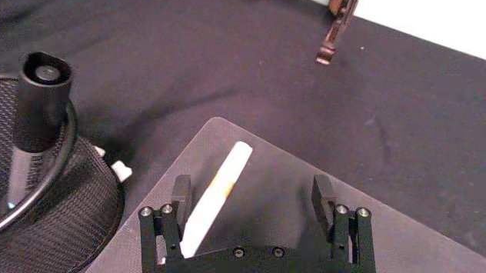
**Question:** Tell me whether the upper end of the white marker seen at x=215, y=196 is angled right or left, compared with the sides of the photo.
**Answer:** right

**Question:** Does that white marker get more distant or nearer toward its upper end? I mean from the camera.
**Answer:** more distant

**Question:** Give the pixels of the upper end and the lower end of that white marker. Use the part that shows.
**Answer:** x=246, y=143 and x=180, y=254

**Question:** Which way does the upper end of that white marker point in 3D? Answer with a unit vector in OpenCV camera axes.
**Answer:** [0.45, -0.74, 0.50]

